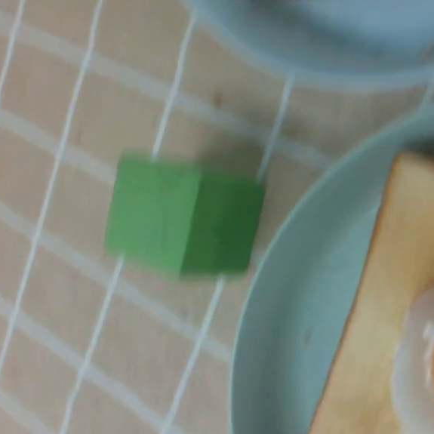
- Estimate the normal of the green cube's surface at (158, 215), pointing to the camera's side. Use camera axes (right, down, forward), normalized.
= [-0.62, -0.05, -0.78]
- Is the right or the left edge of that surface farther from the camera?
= The left edge
